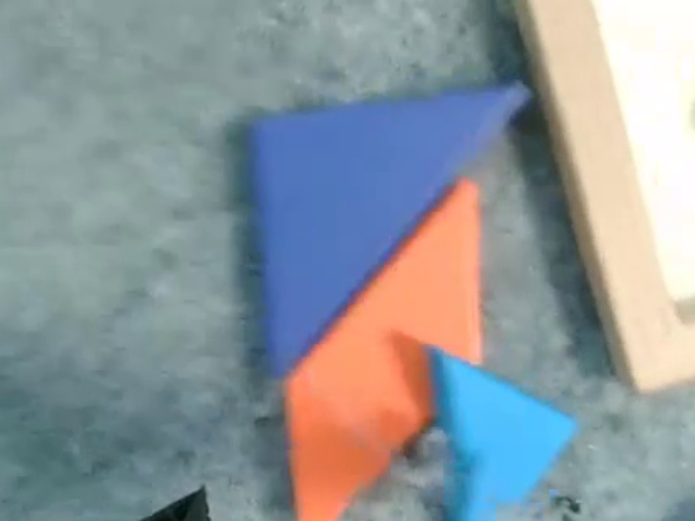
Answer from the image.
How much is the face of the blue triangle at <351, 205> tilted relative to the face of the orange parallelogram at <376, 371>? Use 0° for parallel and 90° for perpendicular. 3°.
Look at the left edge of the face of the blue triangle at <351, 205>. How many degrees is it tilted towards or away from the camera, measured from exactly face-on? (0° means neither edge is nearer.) 1° away.
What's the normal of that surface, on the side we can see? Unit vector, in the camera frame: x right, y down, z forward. [-0.03, 0.02, -1.00]
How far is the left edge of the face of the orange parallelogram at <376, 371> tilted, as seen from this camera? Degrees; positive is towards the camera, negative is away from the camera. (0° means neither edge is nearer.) 3
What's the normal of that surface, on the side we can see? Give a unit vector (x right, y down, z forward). [0.01, 0.06, -1.00]
